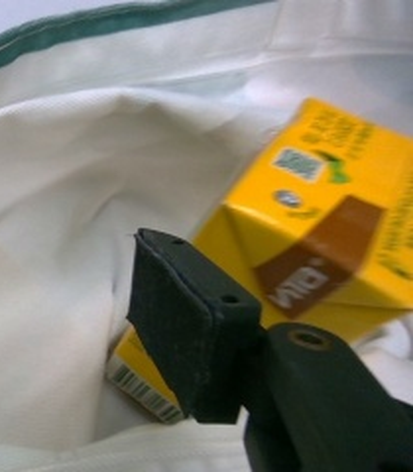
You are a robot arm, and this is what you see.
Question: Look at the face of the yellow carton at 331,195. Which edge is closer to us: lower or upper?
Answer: lower

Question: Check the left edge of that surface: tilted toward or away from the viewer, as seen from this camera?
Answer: toward

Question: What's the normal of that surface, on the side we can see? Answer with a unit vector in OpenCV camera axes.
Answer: x=0.43, y=-0.58, z=-0.69

